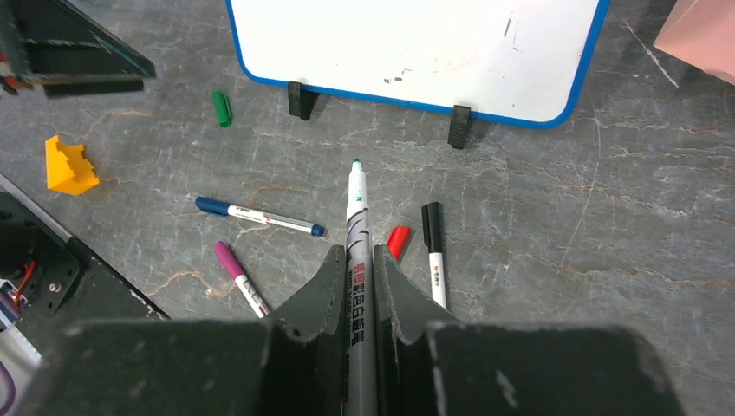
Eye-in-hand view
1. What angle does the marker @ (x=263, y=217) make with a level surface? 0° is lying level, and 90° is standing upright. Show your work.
Ends: right (x=325, y=231); left (x=195, y=202)
Axis, left to right (right, down, forward): (0.93, 0.17, -0.33)
Up: (-0.30, -0.22, -0.93)
Result: 1 deg
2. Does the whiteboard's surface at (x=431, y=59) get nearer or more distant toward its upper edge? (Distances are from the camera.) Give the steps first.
Normal (right, down, forward): (-0.45, 0.54, -0.71)
Result: Nearer
